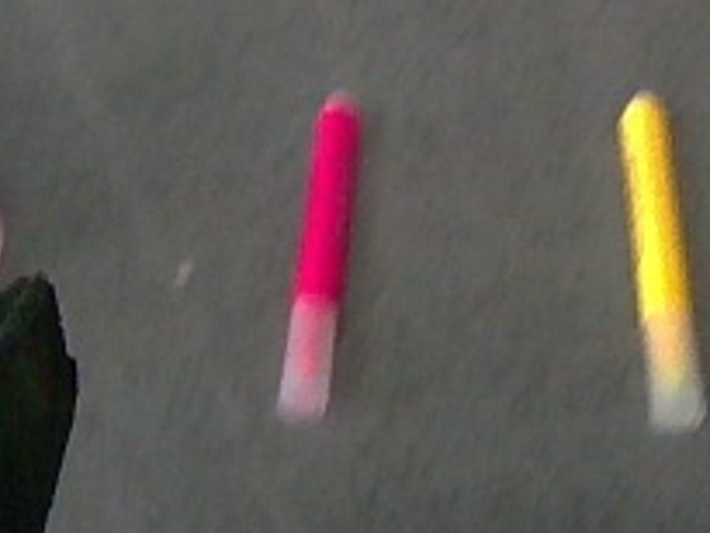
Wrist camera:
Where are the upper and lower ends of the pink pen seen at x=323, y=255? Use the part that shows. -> x=342, y=94 and x=303, y=421
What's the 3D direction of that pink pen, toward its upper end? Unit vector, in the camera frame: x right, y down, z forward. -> x=0.07, y=-0.79, z=0.61
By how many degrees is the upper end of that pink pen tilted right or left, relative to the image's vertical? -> right by 7°
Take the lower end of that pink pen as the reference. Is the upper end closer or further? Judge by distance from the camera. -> further
